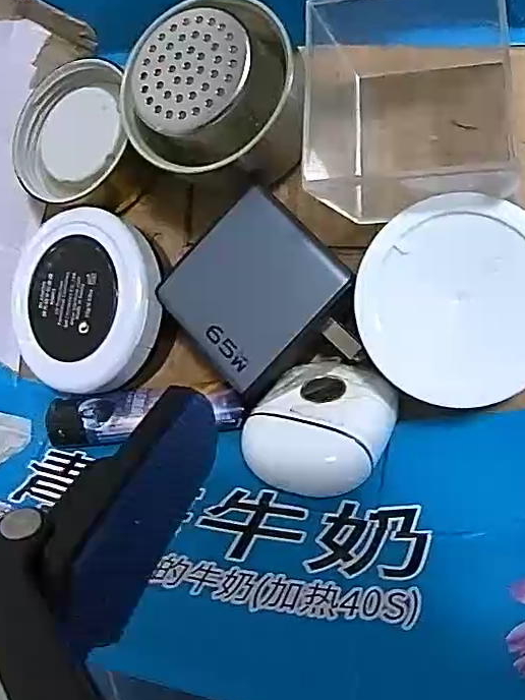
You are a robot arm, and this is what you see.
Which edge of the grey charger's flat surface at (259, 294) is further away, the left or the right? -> the left edge
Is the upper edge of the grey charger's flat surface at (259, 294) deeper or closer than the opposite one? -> deeper
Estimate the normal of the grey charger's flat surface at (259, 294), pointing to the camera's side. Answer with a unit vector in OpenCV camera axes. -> [-0.33, -0.08, -0.94]
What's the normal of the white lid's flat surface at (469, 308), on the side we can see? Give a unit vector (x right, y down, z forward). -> [-0.38, -0.03, -0.92]
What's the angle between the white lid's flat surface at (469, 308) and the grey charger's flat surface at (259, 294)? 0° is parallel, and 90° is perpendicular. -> 4°
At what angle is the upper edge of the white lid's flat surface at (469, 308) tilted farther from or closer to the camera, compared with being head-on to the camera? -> farther from the camera by 5°
